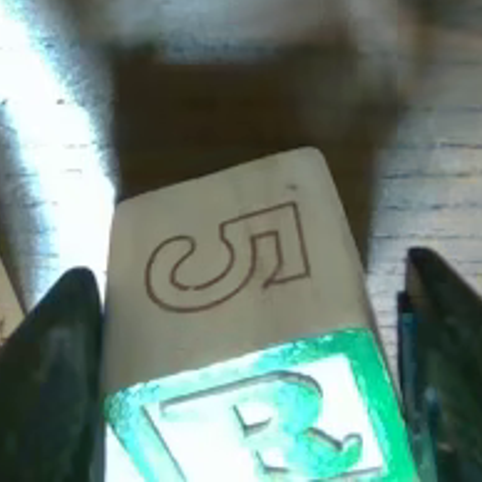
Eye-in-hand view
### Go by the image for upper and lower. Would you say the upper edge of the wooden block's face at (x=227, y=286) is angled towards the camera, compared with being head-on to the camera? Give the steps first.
Normal (right, down, forward): (-0.27, -0.67, -0.69)
Result: nope

